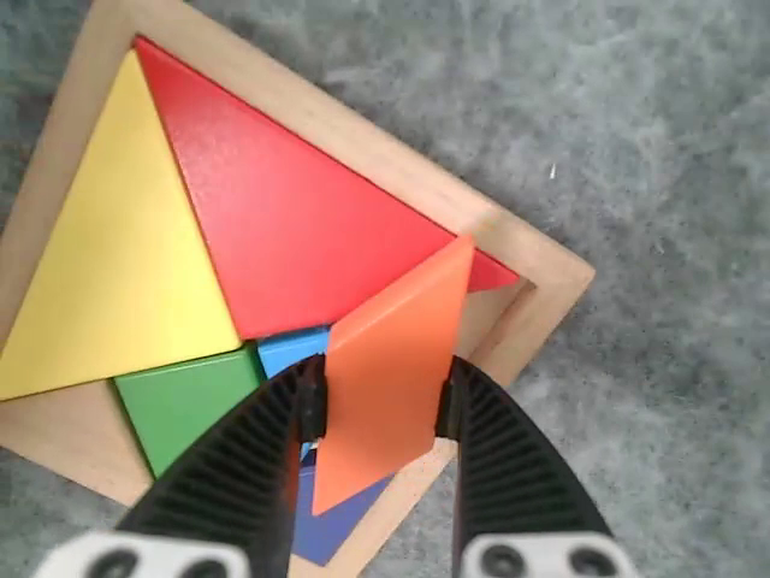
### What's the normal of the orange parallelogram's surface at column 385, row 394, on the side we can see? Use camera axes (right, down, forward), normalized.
[0.01, 0.43, -0.90]

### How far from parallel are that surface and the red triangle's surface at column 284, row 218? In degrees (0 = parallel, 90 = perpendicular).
7°

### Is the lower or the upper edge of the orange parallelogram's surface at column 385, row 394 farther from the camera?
lower

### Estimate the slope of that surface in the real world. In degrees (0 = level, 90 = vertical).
7°

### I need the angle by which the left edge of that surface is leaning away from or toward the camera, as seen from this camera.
toward by 1°

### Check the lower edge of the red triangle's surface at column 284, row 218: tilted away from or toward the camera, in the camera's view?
away

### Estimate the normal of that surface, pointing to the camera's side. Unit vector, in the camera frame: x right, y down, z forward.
[-0.03, 0.33, -0.94]

